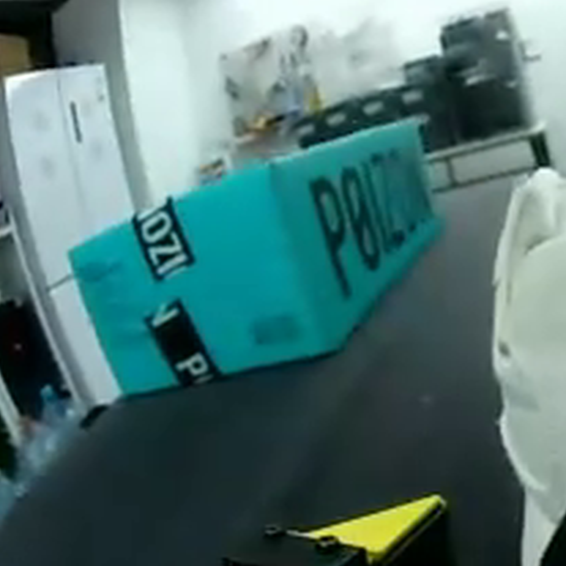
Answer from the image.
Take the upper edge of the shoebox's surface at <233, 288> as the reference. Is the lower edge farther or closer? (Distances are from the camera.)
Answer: Farther
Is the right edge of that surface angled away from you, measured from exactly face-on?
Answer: No
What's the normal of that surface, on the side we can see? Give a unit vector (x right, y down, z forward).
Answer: x=-0.44, y=0.35, z=-0.82
